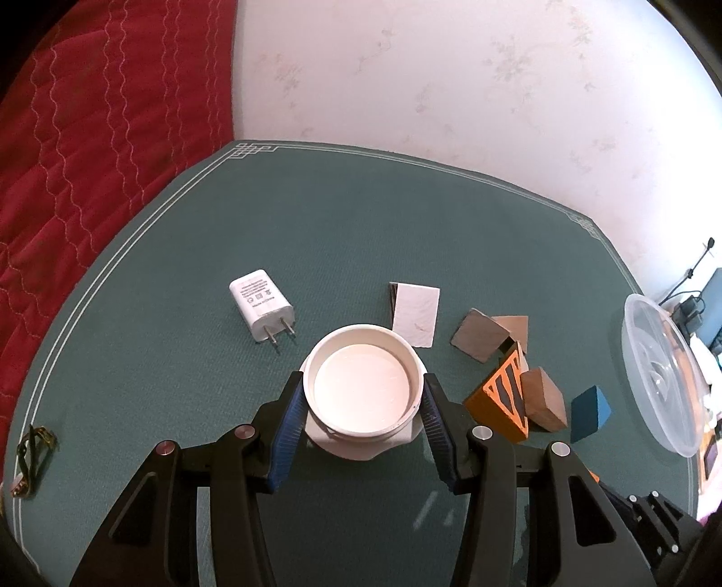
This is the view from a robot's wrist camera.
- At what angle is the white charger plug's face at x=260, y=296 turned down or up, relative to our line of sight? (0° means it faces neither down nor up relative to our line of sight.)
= up by 42 degrees
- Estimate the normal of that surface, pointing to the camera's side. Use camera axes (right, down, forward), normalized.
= (0.12, -0.67, -0.73)
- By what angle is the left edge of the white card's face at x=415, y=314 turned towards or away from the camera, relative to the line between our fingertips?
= towards by 2 degrees
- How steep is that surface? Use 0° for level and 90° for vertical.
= 46 degrees
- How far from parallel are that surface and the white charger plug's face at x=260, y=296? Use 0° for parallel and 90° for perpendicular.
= 46 degrees
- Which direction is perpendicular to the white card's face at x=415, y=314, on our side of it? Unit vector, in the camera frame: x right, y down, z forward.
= (0.05, 0.06, -1.00)
